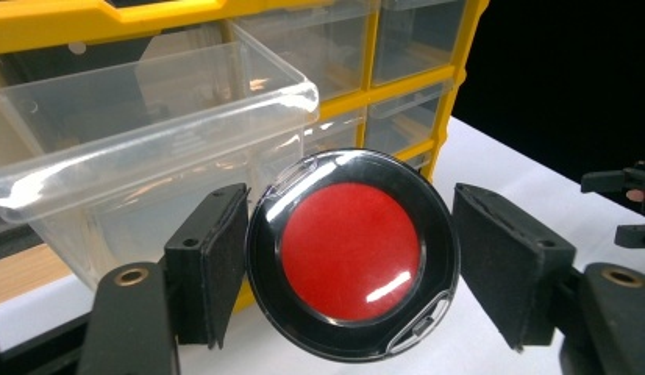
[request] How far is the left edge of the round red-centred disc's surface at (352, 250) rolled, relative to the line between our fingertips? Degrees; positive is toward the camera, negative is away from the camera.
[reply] 0
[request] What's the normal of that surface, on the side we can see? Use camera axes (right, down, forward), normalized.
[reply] (0.03, -0.31, -0.95)
